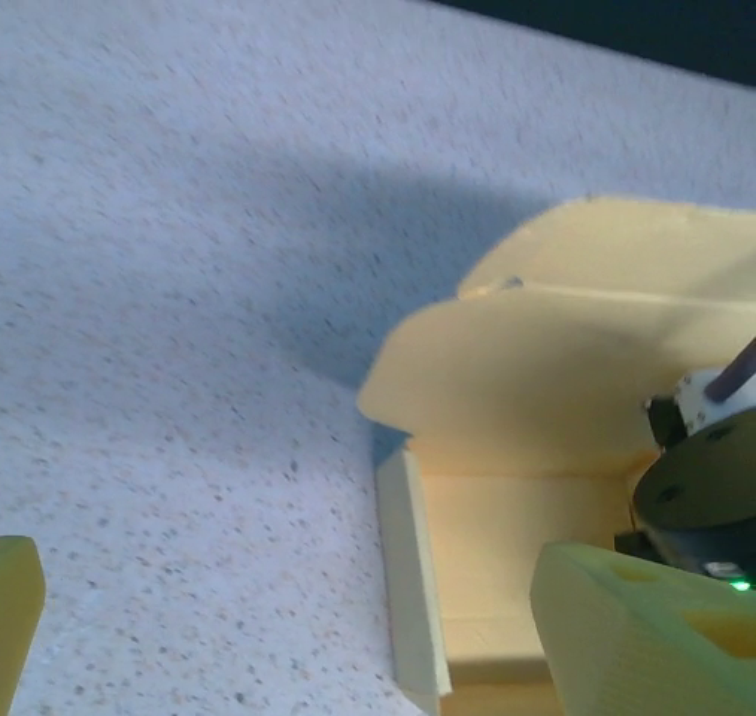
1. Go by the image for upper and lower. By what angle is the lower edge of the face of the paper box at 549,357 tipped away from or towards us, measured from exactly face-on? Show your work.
Normal (right, down, forward): (0.14, 0.81, -0.56)
Result: 58° away
